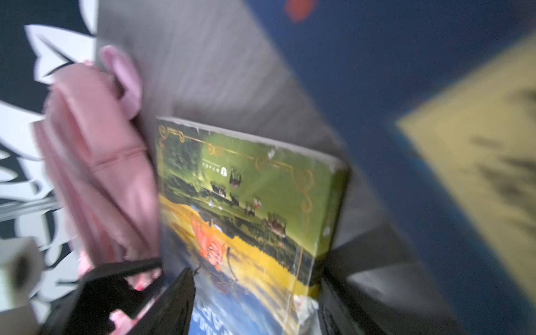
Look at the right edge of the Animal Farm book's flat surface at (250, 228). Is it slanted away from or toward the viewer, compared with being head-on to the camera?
Toward the viewer.

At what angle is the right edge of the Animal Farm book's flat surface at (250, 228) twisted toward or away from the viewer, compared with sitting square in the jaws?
Toward the viewer by 40°.

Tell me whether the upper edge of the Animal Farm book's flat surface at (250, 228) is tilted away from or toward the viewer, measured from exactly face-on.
Toward the viewer.

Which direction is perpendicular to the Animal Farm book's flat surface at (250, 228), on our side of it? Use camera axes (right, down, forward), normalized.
[-0.59, 0.15, -0.79]

